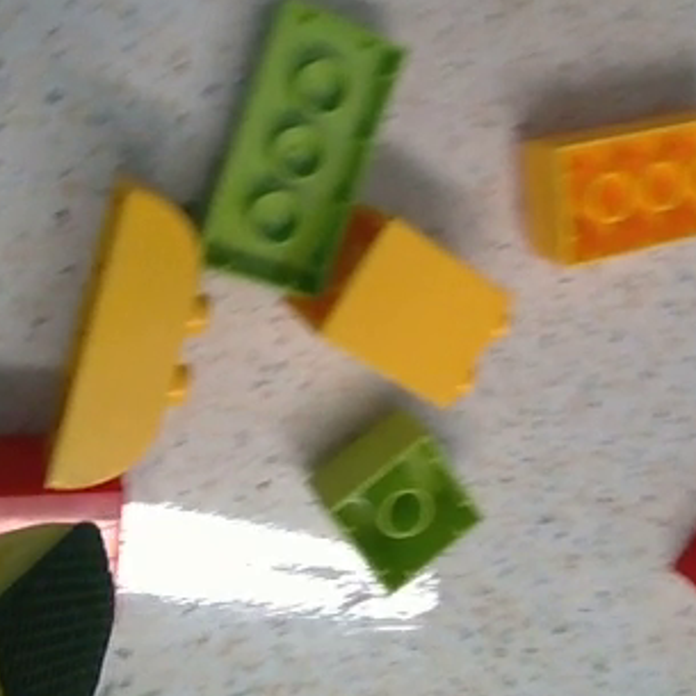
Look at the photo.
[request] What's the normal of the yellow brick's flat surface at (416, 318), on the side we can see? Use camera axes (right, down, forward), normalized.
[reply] (0.31, 0.29, -0.91)
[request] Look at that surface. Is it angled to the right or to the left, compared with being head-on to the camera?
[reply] to the right
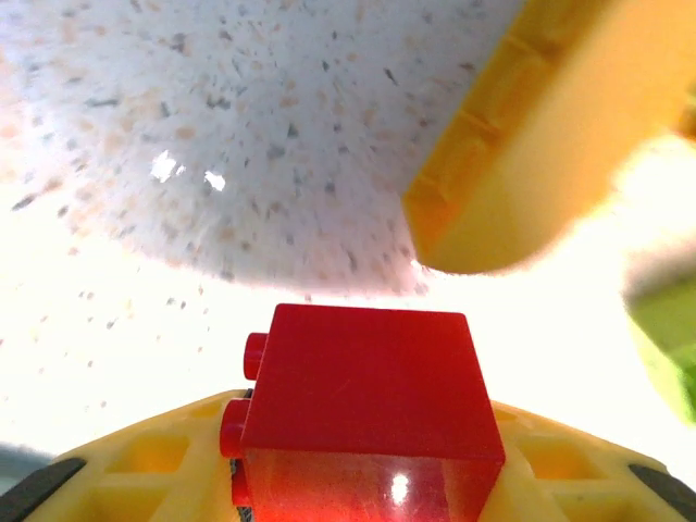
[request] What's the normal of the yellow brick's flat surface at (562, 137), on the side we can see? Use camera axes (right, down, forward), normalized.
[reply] (-0.04, 0.51, -0.86)
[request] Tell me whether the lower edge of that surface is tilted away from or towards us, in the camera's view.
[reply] away from us
